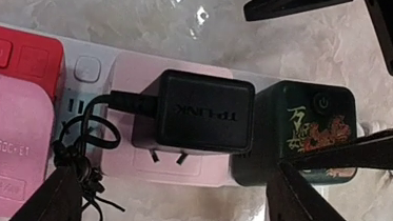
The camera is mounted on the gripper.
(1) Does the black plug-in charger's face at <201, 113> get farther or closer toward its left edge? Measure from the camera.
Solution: closer
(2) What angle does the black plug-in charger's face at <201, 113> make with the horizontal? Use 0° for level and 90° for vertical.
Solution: 2 degrees
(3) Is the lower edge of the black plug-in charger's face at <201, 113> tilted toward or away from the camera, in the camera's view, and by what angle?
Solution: 6 degrees toward
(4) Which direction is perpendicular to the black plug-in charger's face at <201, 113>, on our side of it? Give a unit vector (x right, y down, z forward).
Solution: x=0.31, y=-0.11, z=-0.95
